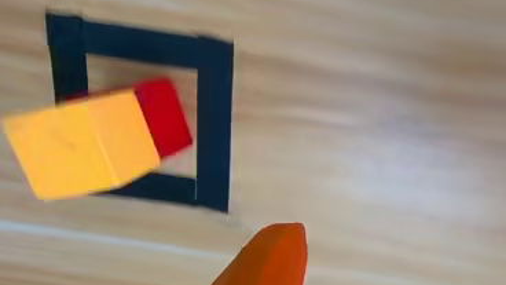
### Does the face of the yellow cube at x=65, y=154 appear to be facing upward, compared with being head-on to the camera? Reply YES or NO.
NO

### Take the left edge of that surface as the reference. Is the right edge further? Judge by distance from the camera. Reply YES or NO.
NO

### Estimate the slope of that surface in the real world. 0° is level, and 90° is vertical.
1°

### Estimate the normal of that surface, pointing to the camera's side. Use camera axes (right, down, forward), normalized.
[-0.33, 0.23, -0.91]

